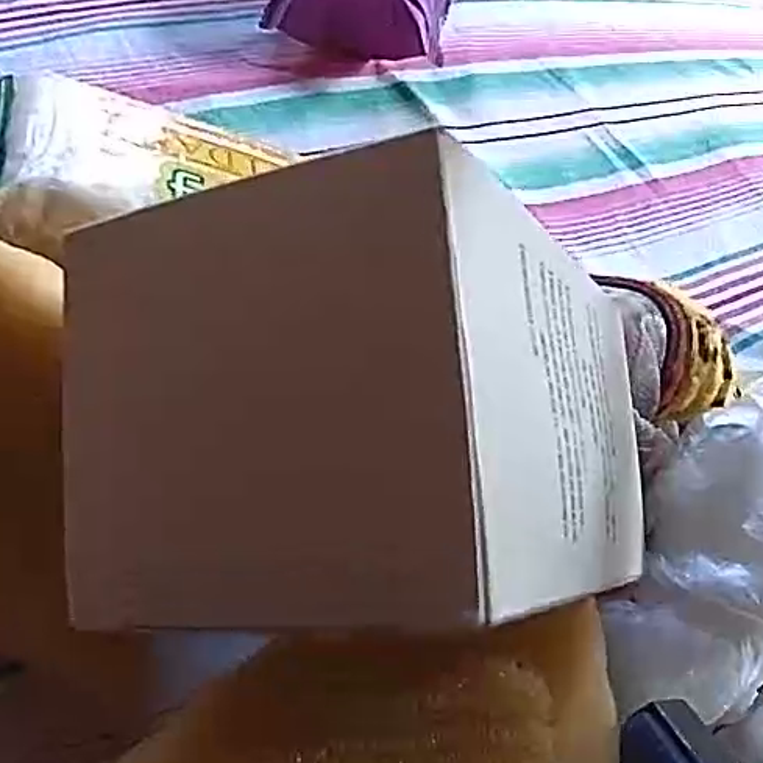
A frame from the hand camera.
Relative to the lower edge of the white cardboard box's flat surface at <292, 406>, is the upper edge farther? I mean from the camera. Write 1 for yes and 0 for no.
1
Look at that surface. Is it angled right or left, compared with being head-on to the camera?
left
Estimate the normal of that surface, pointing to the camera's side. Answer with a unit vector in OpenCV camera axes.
[-0.36, -0.15, -0.92]
